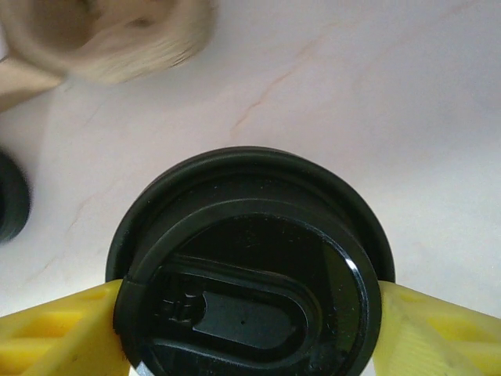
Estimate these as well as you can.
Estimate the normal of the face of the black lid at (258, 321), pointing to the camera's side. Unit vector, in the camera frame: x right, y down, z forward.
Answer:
x=0.02, y=0.12, z=-0.99
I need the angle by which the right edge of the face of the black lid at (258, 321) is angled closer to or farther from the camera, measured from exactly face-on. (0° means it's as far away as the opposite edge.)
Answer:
farther by 3 degrees
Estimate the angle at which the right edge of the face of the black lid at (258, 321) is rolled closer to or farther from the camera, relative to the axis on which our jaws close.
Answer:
farther by 1 degree
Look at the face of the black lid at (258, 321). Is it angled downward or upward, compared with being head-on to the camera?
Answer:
down
